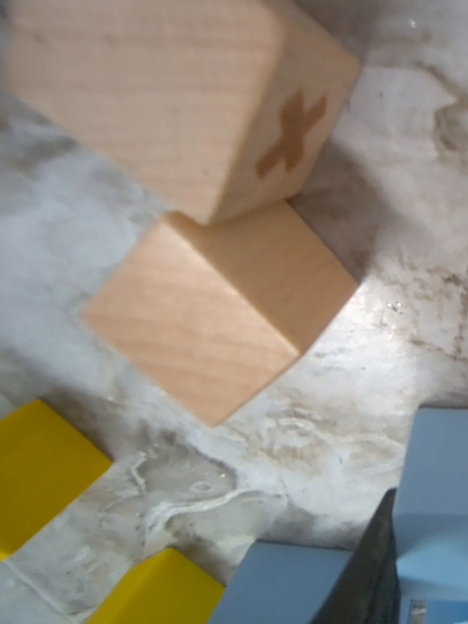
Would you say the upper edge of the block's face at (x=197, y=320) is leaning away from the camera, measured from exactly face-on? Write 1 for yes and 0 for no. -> 0
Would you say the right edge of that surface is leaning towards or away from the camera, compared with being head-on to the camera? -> towards the camera
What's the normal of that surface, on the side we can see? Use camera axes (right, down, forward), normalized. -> (-0.54, 0.45, -0.71)
